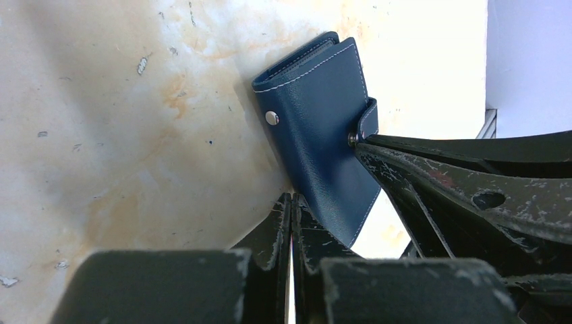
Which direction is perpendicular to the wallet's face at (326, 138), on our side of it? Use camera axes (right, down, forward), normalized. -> [0.72, 0.10, -0.68]
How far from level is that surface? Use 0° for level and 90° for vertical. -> 1°.
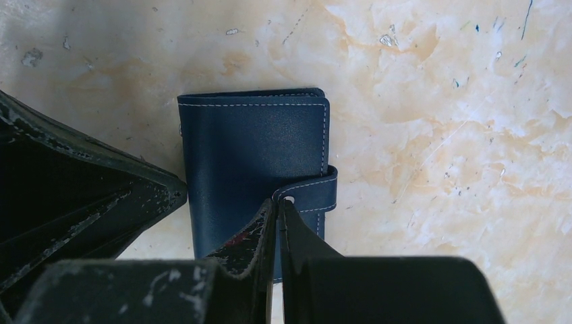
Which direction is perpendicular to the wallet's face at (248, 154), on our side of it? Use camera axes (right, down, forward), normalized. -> [0.24, 0.27, -0.93]
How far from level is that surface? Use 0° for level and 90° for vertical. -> 2°.
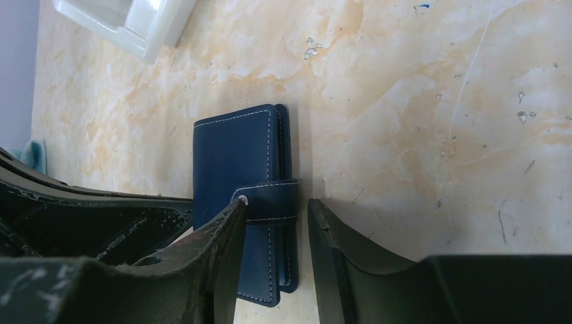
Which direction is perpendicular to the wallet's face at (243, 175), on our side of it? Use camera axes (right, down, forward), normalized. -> [-0.61, -0.08, -0.79]
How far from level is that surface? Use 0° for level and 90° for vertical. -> 1°.
